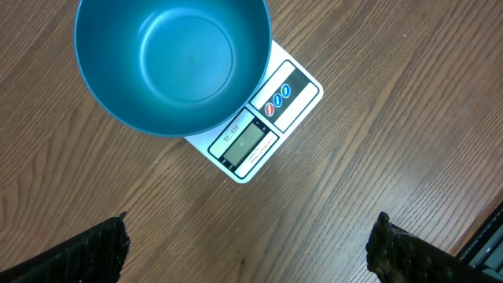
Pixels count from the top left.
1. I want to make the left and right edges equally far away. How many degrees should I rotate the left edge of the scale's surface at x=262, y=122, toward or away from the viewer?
Turn it 7 deg away from the viewer
